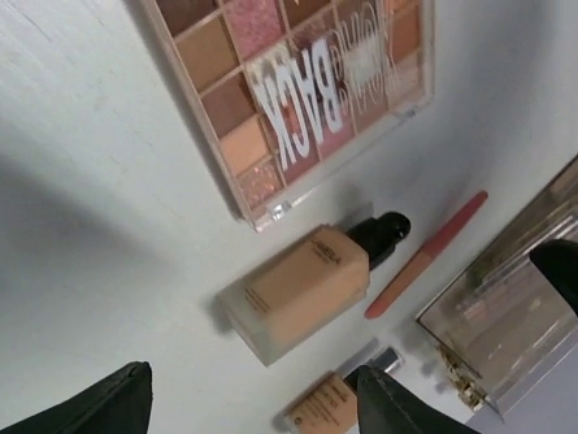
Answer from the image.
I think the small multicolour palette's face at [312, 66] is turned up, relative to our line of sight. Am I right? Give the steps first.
Normal (right, down, forward): [0.58, 0.51, -0.63]
Result: No.
